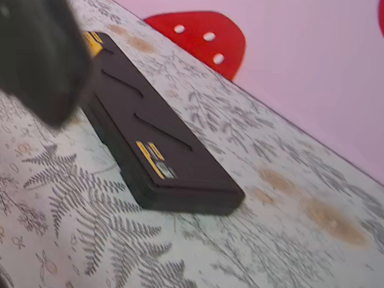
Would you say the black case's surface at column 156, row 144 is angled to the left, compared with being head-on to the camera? No
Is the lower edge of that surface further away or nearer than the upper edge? Nearer
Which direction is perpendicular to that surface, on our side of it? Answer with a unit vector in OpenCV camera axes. [0.44, -0.73, -0.52]
